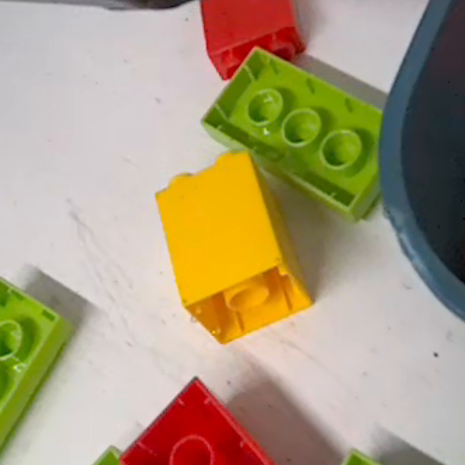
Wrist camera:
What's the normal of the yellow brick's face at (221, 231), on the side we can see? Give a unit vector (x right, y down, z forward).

x=-0.35, y=-0.42, z=-0.84

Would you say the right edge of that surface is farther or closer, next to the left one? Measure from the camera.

closer

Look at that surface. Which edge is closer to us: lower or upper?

lower

